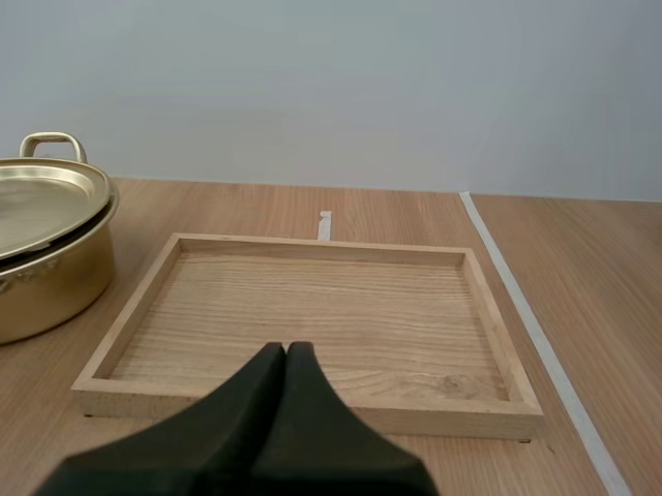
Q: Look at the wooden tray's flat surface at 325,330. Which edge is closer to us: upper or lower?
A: the lower edge
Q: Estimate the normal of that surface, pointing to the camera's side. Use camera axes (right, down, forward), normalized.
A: x=0.03, y=-0.81, z=-0.58
